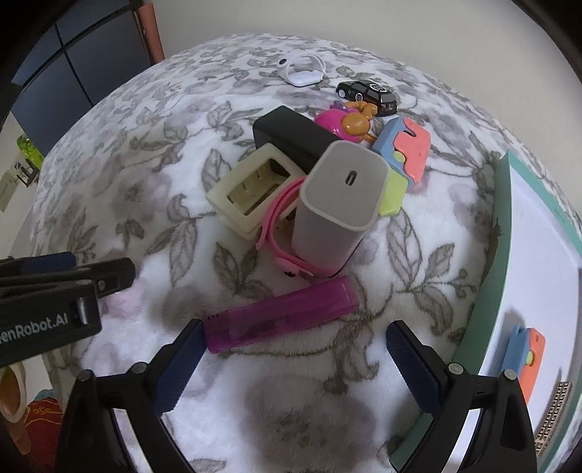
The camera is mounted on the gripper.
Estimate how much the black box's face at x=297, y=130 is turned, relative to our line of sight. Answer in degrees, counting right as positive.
2
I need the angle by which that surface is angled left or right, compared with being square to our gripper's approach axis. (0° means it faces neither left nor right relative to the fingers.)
Right by 1°.
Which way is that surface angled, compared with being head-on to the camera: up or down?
Up.
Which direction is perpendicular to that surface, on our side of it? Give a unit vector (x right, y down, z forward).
x=0.00, y=-0.38, z=-0.92
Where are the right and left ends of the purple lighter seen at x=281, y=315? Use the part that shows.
x=357, y=289 and x=204, y=337
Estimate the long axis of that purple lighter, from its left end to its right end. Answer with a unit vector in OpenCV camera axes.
x=0.95, y=-0.29, z=0.11
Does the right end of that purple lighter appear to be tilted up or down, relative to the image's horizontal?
Up.
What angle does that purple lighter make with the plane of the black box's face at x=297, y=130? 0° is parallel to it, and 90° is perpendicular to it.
1°.
